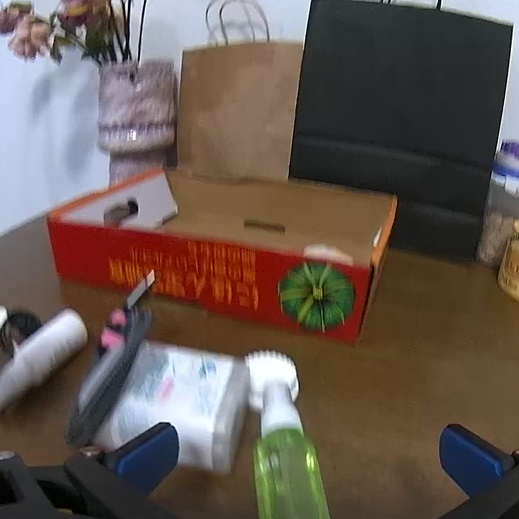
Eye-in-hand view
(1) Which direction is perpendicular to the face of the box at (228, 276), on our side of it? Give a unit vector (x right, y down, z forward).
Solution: x=-0.36, y=0.41, z=-0.84
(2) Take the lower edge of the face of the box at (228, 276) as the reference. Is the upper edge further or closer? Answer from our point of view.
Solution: Closer.
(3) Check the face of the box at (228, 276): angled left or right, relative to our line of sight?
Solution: Left.
